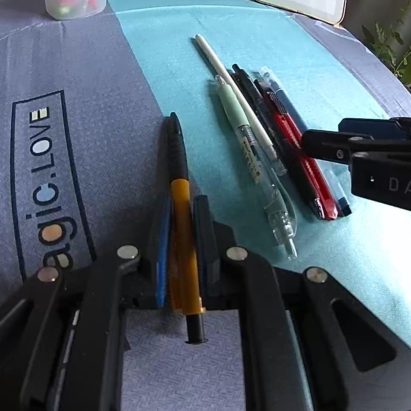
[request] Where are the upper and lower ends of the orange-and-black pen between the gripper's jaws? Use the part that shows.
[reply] (174, 112) and (193, 344)
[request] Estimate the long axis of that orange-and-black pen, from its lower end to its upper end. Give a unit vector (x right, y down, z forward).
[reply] x=-0.12, y=-0.87, z=0.47
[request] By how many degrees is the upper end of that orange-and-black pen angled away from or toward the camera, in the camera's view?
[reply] away by 29 deg
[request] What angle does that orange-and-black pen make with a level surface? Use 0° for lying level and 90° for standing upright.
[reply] 6 deg
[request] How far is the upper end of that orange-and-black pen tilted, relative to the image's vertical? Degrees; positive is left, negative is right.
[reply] 5
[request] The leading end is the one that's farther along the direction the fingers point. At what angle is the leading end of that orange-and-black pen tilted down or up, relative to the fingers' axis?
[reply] up by 31 deg
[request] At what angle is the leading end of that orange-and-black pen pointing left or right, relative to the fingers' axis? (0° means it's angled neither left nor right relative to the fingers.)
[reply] left by 5 deg
